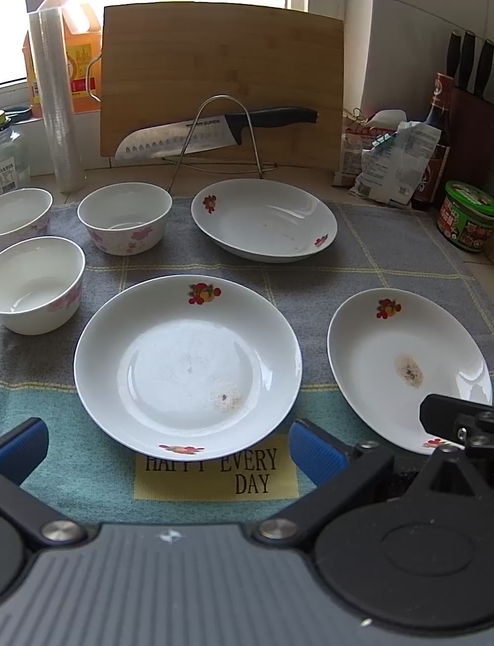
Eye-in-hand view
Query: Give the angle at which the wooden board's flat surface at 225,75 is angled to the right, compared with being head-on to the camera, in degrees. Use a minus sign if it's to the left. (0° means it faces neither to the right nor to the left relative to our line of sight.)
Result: 2
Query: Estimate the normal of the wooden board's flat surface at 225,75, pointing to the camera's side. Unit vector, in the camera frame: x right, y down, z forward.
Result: x=0.07, y=0.44, z=-0.89
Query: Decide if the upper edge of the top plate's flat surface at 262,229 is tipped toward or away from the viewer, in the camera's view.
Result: away
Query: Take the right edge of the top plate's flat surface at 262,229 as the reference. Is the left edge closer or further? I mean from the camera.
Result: closer
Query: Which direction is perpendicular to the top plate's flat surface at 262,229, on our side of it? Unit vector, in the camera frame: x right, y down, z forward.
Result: x=0.11, y=-0.65, z=-0.75
